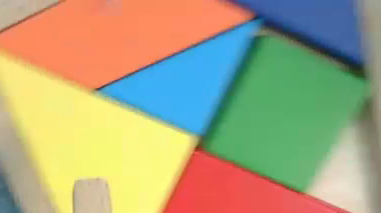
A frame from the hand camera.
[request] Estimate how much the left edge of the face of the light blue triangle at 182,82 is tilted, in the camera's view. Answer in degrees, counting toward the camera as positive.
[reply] 3
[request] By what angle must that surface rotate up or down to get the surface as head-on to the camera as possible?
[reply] Turn it 3 deg up.
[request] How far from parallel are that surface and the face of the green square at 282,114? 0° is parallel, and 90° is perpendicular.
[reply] 1 deg.
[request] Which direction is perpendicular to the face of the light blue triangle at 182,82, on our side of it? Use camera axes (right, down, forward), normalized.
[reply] x=0.08, y=0.10, z=-0.99
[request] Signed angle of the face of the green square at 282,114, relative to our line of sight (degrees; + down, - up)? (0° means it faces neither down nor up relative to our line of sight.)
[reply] 8
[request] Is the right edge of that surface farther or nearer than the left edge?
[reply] Farther.
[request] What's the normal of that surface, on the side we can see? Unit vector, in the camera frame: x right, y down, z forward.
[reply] x=0.10, y=0.10, z=-0.99
